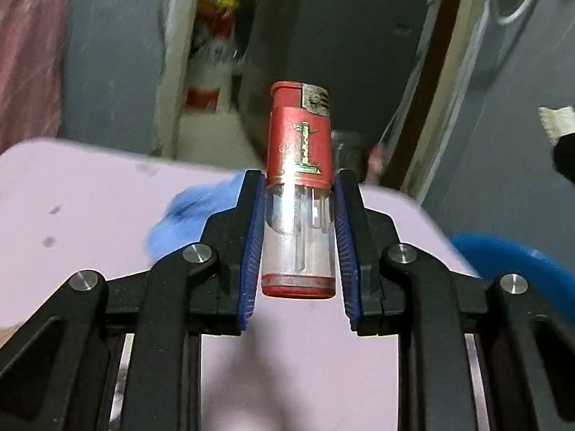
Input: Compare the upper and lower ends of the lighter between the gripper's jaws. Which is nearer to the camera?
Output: Lower
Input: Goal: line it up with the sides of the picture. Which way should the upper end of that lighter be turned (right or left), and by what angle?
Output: Turn it 2° left
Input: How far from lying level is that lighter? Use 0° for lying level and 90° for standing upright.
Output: 35°
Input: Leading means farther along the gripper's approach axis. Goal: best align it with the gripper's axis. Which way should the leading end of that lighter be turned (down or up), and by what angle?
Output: Turn it 36° down
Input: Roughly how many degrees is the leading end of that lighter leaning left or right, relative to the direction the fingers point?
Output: 2° right
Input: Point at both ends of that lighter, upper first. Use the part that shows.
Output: (302, 81) and (296, 300)
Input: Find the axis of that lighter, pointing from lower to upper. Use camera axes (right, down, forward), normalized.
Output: [0.04, -0.94, 0.33]
